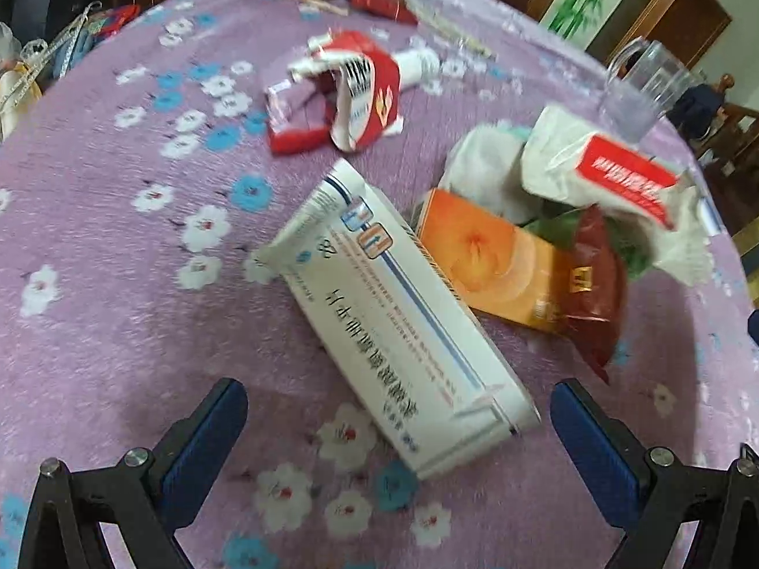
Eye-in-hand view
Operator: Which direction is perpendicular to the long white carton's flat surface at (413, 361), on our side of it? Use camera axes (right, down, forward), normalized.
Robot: x=-0.27, y=-0.11, z=-0.96
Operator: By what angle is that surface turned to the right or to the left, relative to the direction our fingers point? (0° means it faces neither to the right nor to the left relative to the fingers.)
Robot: 15 deg to the left
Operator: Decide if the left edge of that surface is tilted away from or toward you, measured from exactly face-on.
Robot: Away from me
